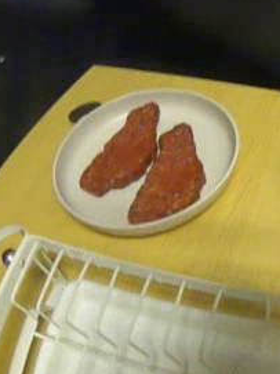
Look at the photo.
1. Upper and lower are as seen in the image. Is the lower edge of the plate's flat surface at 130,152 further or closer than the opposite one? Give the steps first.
Normal (right, down, forward): (-0.27, -0.59, -0.76)
Result: closer
